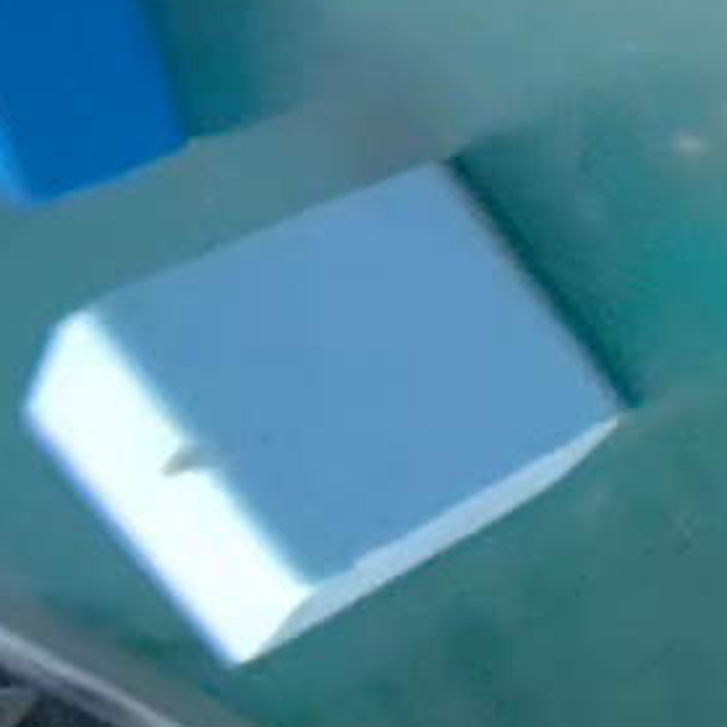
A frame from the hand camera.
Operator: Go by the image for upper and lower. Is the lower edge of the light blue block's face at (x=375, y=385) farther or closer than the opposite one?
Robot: Closer
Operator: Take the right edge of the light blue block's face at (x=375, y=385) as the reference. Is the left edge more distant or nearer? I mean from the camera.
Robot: Nearer
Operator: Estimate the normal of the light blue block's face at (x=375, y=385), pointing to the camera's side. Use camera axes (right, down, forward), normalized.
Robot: [0.14, -0.27, -0.95]
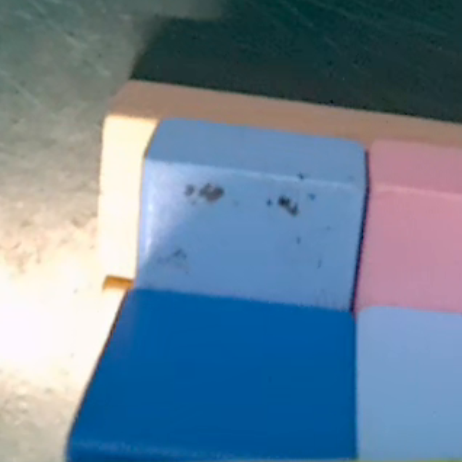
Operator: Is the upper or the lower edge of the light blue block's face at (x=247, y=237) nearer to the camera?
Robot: The upper edge
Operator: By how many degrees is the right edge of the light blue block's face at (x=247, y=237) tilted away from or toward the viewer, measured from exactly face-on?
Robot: Toward the viewer by 6 degrees
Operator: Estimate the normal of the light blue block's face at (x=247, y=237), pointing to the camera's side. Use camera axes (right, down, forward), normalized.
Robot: [-0.11, 0.41, -0.91]
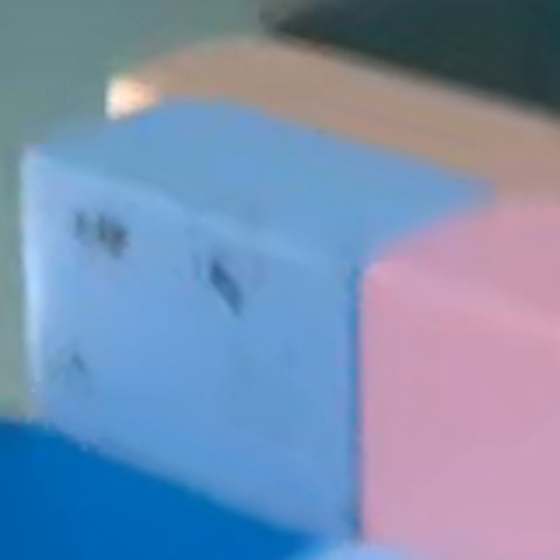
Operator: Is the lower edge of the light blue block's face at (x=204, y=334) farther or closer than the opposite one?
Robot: Farther
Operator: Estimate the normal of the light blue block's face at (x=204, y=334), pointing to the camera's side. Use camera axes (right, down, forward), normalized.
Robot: [-0.68, 0.24, -0.69]
